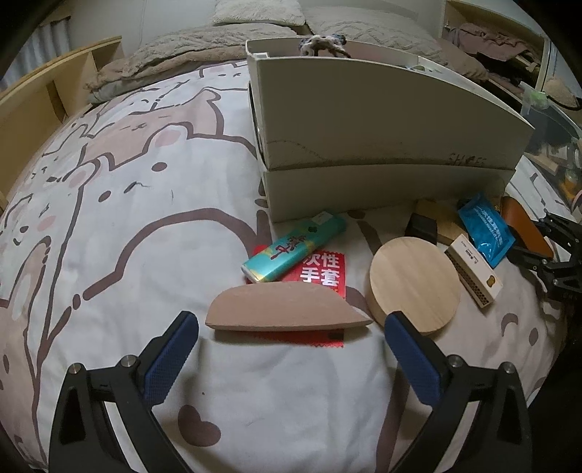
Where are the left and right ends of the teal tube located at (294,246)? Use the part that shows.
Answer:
(248,279) and (339,213)
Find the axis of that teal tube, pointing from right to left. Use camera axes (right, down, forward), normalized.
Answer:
[-0.73, 0.50, -0.47]
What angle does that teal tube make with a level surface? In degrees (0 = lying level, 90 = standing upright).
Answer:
4 degrees
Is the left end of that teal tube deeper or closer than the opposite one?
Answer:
closer
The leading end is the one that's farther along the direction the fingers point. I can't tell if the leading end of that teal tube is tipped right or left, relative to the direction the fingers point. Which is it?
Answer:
right
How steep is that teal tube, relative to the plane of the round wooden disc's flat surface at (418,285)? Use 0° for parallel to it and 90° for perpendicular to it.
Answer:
6 degrees
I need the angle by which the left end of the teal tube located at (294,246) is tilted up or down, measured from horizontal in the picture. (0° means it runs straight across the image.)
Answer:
36 degrees down
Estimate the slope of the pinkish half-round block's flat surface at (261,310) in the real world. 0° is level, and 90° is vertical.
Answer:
10 degrees
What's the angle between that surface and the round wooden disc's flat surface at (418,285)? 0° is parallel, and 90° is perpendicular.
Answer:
9 degrees
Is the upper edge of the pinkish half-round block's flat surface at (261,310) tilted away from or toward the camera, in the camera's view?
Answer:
away from the camera
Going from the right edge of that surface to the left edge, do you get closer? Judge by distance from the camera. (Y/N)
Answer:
N
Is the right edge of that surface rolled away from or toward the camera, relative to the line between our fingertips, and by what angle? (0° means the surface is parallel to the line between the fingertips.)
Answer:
9 degrees toward the camera
